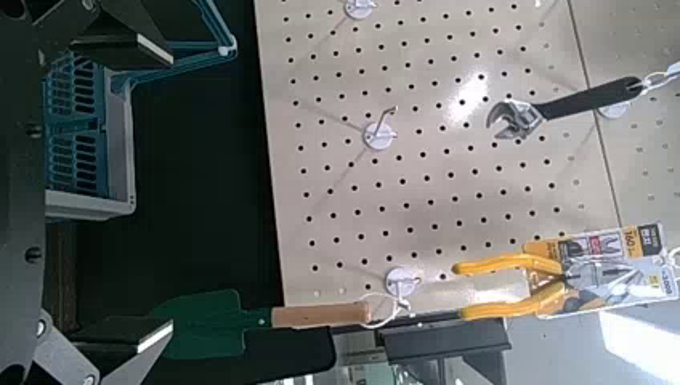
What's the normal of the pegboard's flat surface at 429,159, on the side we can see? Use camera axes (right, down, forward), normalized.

[-0.04, -0.13, -0.99]

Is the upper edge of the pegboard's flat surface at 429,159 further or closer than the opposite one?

further

